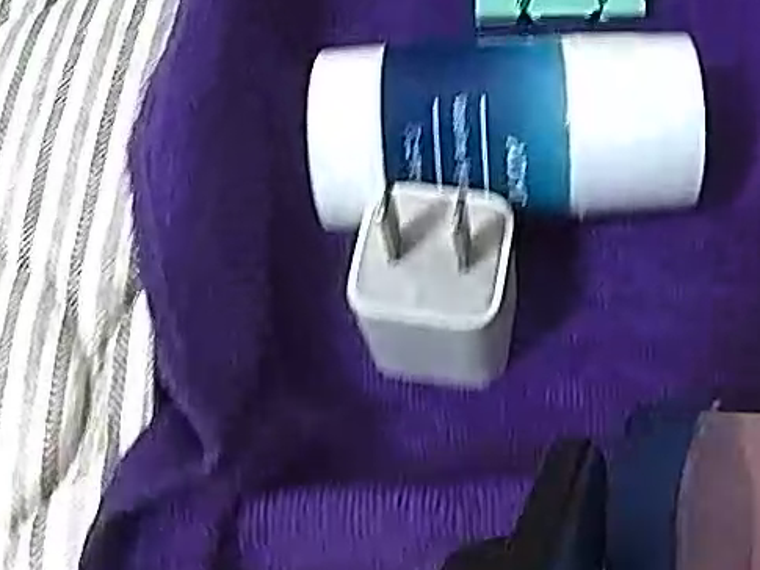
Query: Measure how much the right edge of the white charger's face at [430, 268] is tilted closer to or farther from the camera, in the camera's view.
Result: 5° closer.
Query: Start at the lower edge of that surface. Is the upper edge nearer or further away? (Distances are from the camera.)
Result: Further away.
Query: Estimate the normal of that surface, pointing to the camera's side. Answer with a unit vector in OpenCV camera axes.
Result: x=-0.13, y=-0.42, z=-0.90
